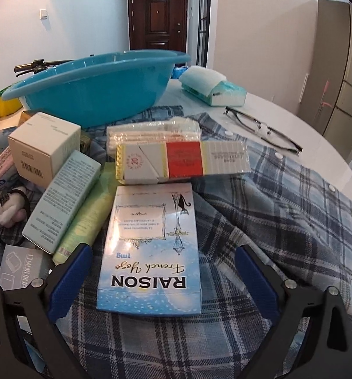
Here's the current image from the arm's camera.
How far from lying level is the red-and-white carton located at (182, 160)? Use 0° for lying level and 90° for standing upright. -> 2°
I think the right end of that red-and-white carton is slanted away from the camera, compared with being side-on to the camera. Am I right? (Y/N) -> Y
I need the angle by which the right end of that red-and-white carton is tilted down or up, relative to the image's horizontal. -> 5° up
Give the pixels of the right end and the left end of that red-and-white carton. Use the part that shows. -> (249, 156) and (115, 168)
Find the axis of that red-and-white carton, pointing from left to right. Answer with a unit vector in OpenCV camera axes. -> (0.99, -0.11, 0.13)
